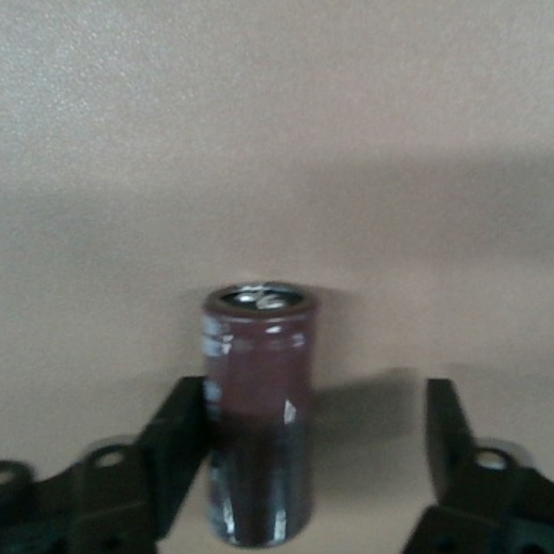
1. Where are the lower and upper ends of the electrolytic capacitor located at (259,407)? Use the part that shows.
(263,547) and (255,283)
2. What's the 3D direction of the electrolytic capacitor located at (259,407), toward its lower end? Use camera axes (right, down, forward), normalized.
(0.03, 0.97, 0.25)
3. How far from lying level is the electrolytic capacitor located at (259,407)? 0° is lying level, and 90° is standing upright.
0°.
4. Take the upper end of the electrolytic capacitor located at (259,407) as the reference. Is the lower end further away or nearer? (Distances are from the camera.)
Further away.
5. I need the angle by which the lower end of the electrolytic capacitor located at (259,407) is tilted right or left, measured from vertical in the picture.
Right by 2°.
